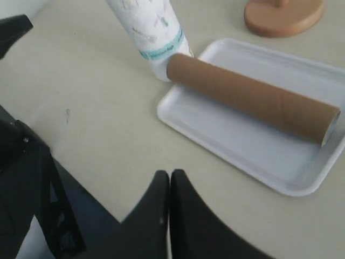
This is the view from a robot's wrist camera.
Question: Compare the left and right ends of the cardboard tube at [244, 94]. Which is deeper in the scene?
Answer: Left.

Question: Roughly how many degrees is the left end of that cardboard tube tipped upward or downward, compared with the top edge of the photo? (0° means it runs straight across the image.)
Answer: 22 deg up.

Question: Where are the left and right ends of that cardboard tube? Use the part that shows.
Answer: [168, 63] and [333, 129]

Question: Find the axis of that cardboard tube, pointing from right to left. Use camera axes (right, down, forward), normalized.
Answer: [-0.68, -0.42, 0.60]

